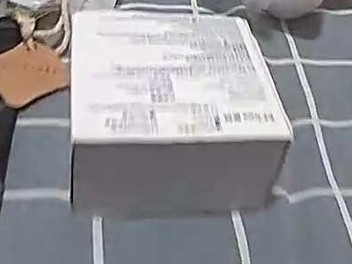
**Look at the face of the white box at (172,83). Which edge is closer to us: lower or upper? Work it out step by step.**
Normal (right, down, forward): (0.13, -0.68, -0.72)
Result: Lower.

